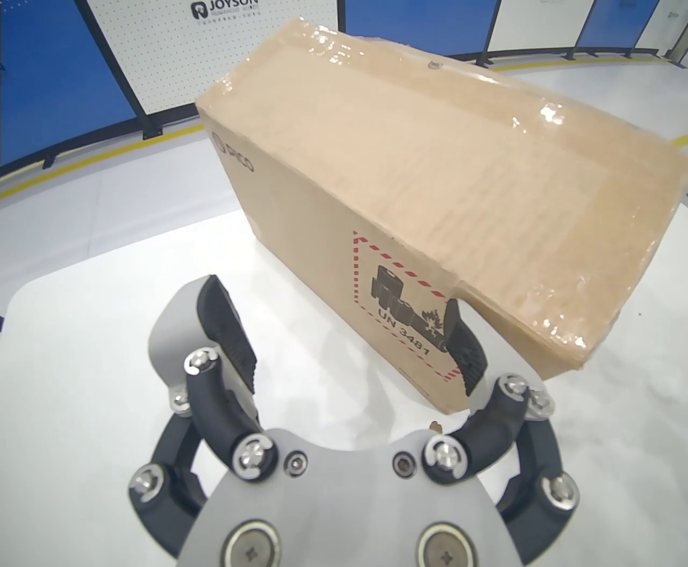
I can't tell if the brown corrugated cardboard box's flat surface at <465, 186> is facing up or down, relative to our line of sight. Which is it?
Up.

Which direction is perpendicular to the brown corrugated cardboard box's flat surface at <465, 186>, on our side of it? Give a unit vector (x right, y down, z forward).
(-0.21, -0.35, -0.91)

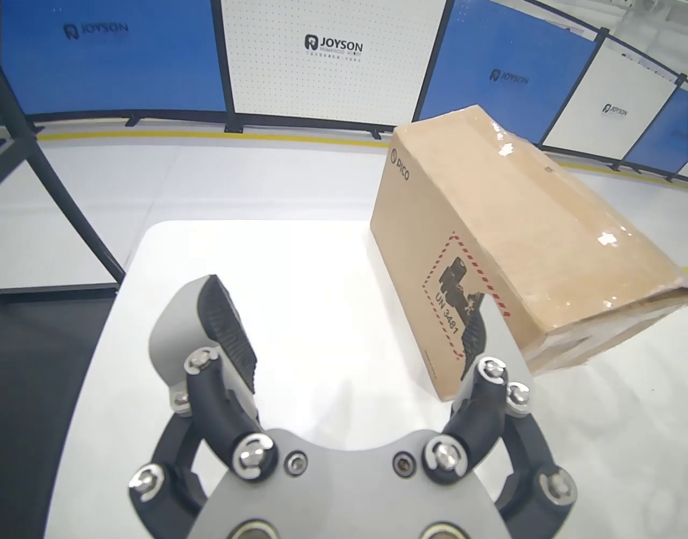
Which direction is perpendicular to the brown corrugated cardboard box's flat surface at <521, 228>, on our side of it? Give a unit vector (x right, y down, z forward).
(-0.11, -0.58, -0.80)

